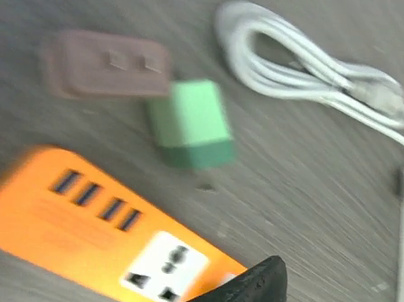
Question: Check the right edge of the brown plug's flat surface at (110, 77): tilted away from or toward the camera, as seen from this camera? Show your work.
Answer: Normal (right, down, forward): x=0.37, y=-0.02, z=-0.93
Result: away from the camera

